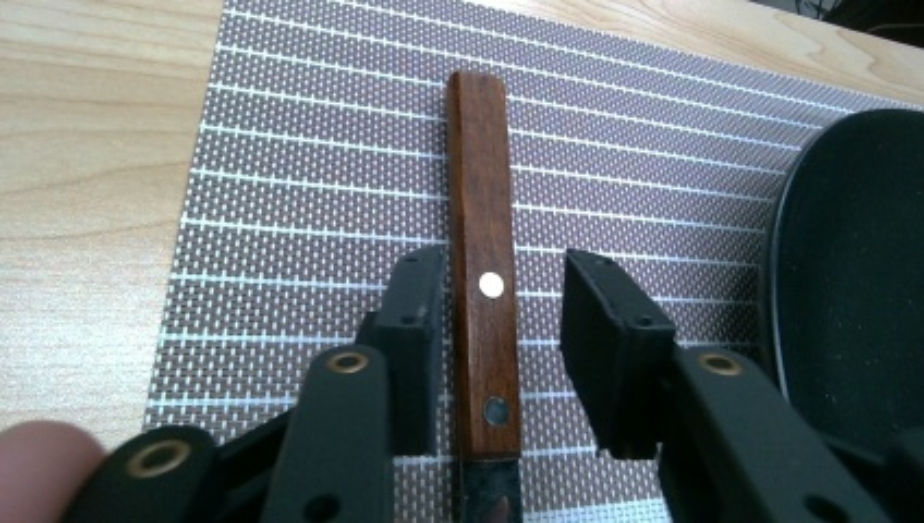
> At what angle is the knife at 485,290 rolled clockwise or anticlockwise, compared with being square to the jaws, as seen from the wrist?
1 degree anticlockwise
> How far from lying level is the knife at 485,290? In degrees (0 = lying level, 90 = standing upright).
1 degree
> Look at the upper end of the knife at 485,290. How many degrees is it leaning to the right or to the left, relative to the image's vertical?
2 degrees to the left
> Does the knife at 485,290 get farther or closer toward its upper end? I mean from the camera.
Farther
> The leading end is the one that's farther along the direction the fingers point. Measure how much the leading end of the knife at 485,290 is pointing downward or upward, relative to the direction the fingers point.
52 degrees upward
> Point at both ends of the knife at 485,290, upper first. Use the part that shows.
477,71 and 494,521
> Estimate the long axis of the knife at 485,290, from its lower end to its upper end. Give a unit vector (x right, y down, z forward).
(-0.02, -0.93, 0.36)
